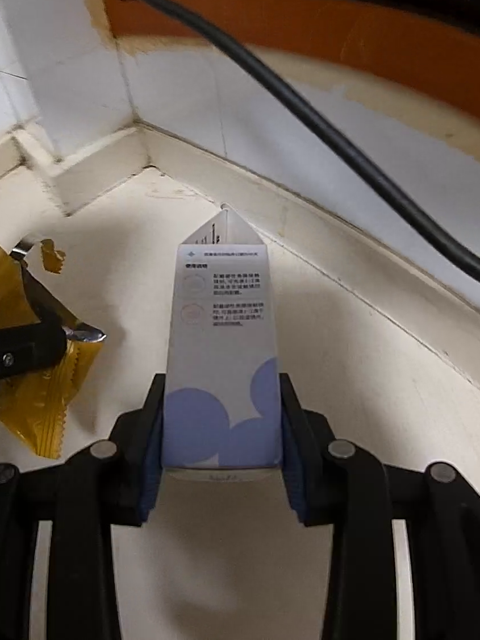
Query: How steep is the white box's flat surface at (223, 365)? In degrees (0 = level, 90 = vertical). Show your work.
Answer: Normal (right, down, forward): x=0.00, y=-0.51, z=-0.86
Up: x=-0.06, y=-0.52, z=-0.85
Result: 3°
